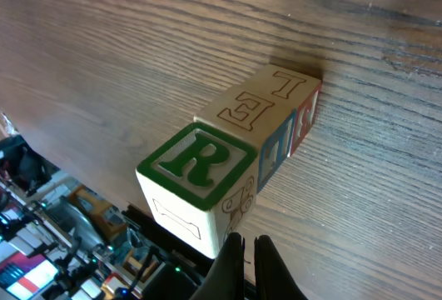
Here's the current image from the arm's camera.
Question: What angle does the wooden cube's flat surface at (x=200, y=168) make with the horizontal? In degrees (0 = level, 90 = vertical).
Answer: 87°.

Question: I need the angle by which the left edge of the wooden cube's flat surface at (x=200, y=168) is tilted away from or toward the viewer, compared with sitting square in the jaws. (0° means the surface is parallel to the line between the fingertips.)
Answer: Toward by 3°.

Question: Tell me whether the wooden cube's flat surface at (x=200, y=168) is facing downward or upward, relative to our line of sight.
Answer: Up.

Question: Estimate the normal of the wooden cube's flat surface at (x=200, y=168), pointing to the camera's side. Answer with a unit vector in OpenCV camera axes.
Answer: [-0.05, -0.66, -0.75]

